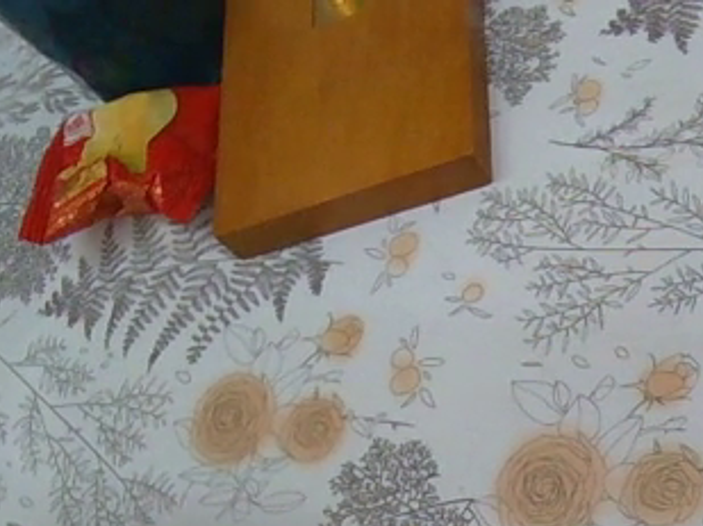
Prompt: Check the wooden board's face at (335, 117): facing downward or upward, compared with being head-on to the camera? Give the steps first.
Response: Normal (right, down, forward): [-0.54, -0.50, -0.68]
Result: up

